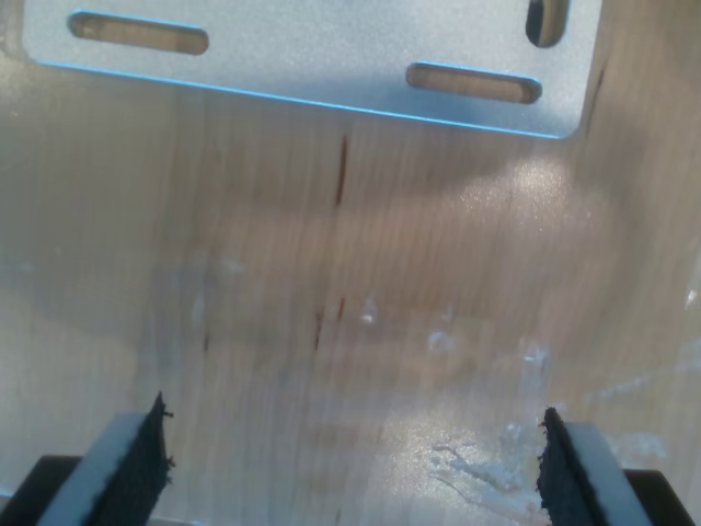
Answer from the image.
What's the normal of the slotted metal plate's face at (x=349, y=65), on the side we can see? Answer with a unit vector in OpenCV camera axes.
[0.01, 0.21, -0.98]
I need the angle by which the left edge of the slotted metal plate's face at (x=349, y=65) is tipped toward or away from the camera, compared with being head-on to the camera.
0 degrees
